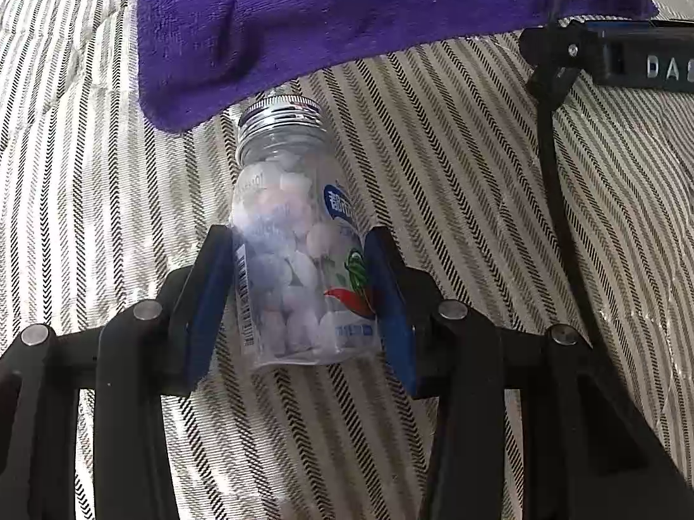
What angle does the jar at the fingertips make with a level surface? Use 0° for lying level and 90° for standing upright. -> 8 degrees.
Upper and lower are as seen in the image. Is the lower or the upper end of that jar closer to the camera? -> The lower end.
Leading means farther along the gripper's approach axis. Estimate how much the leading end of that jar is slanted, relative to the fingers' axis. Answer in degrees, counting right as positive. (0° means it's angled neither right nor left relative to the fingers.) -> -9
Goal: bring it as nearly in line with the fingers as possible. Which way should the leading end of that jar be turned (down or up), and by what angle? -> Turn it down by 35 degrees.
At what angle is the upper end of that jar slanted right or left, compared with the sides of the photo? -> Left by 8 degrees.
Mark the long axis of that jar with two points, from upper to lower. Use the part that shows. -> 277,92 and 316,366
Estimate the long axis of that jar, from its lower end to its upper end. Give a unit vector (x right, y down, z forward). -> [-0.19, -0.92, 0.34]
